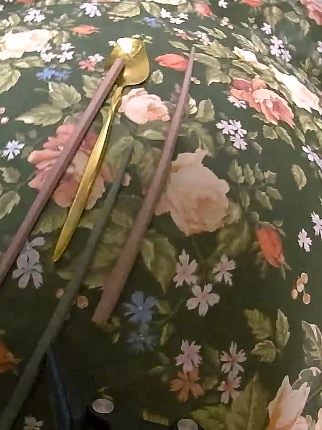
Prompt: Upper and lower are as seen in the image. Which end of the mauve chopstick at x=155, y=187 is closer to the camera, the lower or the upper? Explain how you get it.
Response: Ends: upper x=194, y=48; lower x=96, y=323
Axis, lower to upper (right, down, forward): [0.33, -0.82, 0.46]
Result: lower

